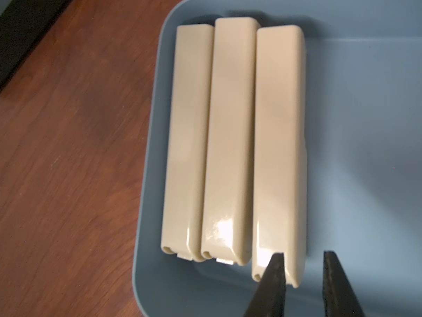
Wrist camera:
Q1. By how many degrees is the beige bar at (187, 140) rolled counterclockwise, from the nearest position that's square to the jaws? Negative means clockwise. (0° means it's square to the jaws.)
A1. -3

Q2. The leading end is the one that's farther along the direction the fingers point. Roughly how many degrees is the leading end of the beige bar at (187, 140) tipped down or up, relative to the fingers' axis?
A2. 62° up

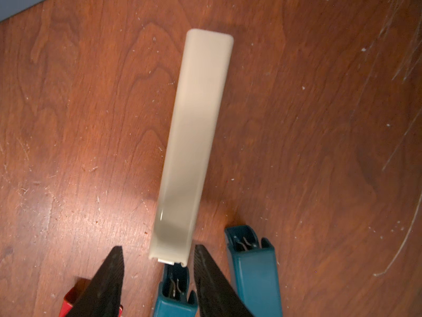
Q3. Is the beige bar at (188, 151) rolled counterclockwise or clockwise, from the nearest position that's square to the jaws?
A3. clockwise

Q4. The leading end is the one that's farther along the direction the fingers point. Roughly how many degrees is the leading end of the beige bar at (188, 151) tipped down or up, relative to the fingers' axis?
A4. 71° up

